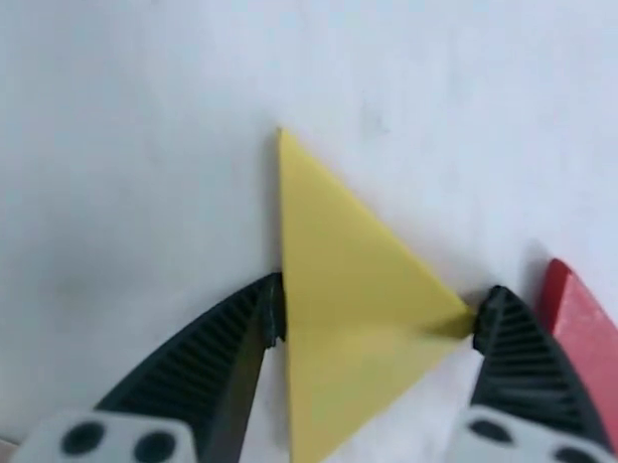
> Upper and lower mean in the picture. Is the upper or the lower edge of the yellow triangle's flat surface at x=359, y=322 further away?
Lower
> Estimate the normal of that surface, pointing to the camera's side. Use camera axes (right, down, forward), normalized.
[-0.04, 0.36, -0.93]
